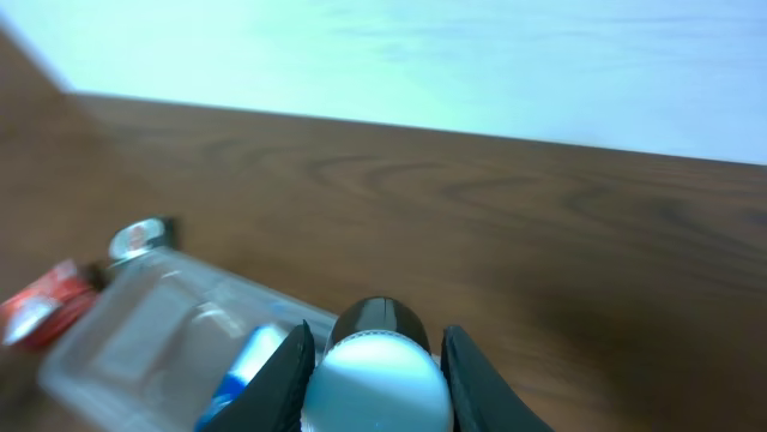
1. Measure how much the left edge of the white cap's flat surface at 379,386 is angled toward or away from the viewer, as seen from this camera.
Toward by 1 deg.
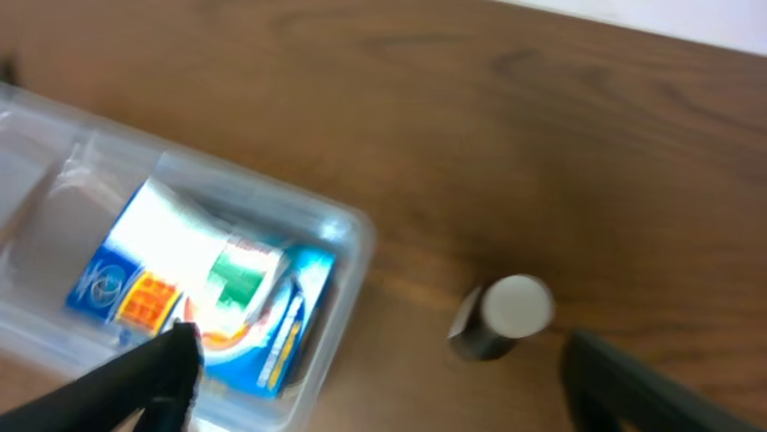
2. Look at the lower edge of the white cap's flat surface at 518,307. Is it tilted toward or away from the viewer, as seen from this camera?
Toward.
